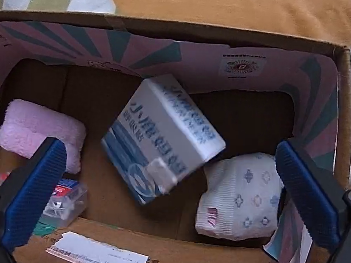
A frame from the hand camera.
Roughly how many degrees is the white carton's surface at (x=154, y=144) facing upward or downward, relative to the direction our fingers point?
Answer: 24 deg up
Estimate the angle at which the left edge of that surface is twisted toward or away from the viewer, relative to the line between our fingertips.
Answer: 25 deg away
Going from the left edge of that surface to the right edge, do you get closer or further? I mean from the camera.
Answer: closer
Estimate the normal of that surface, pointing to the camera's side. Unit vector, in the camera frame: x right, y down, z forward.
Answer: x=-0.39, y=0.08, z=-0.92
